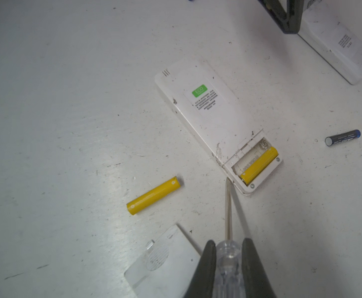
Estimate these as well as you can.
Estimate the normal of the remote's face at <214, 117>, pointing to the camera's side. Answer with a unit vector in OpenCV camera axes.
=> x=-0.02, y=-0.32, z=-0.95
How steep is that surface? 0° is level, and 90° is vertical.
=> 2 degrees.
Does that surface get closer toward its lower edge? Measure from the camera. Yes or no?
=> Yes.
